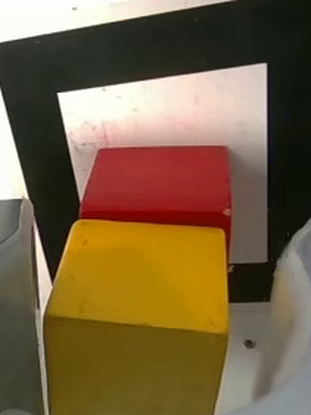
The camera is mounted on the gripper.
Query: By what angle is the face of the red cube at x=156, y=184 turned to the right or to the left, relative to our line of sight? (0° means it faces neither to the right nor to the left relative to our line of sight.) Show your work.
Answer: Normal (right, down, forward): x=-0.02, y=-0.85, z=-0.52
Result: left by 3°
